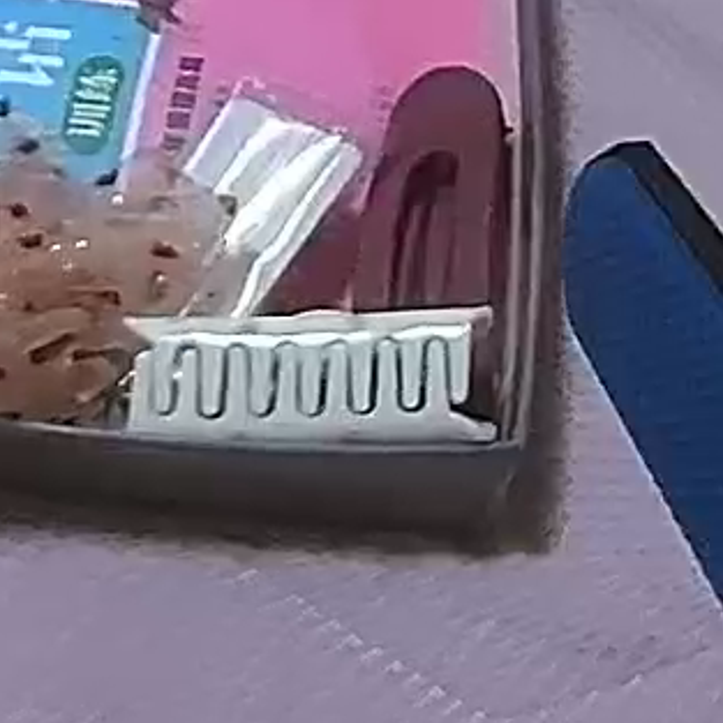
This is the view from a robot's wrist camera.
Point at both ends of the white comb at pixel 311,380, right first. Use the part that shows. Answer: 492,373 and 129,381
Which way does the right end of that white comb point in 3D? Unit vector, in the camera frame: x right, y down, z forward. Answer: x=0.99, y=-0.01, z=-0.12
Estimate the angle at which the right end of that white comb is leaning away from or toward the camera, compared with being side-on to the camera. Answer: 9° toward the camera
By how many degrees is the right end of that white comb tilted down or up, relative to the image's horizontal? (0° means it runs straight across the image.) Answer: 1° up
